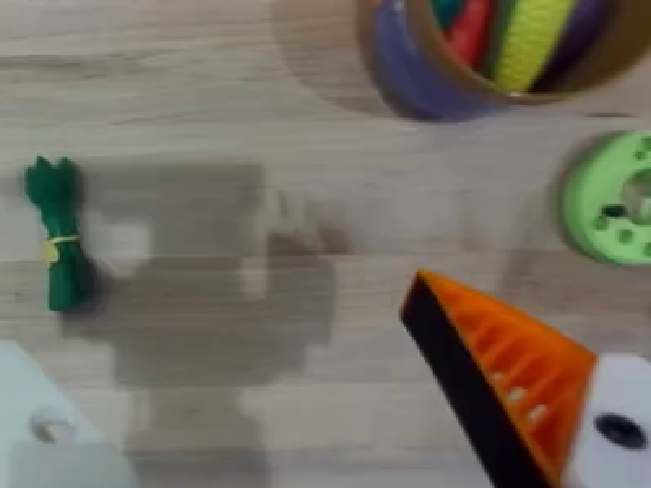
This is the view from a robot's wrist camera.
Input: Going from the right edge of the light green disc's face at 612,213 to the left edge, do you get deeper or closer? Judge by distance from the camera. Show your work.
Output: Normal (right, down, forward): [0.32, -0.14, -0.94]
Result: closer
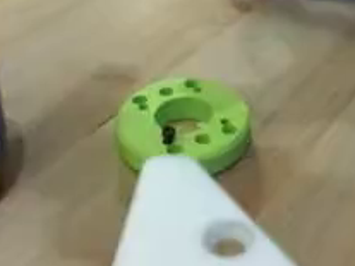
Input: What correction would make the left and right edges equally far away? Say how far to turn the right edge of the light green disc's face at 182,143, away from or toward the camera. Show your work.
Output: Normal (right, down, forward): [-0.07, -0.76, -0.64]
Result: turn it away from the camera by 6 degrees
